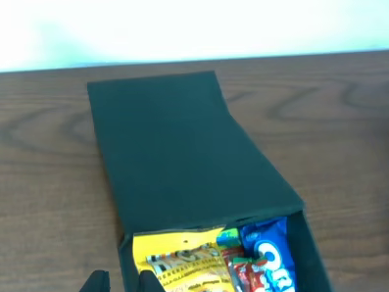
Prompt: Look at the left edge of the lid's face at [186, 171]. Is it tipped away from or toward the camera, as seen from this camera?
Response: toward

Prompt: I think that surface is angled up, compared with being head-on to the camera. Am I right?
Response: yes

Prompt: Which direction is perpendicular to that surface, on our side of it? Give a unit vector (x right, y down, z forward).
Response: [0.17, -0.76, -0.63]

